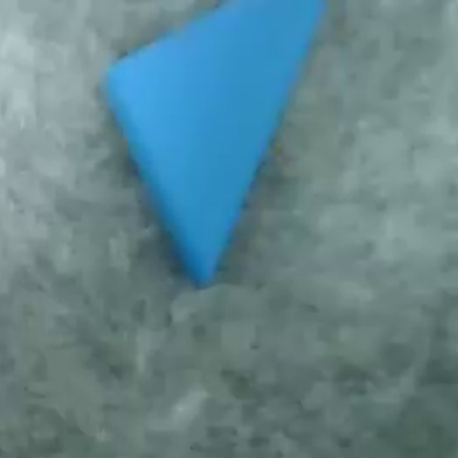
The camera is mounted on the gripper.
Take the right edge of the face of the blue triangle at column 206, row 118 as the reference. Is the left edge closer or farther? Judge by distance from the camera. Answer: closer
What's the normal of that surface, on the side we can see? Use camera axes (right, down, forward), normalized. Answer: [0.24, -0.06, -0.97]
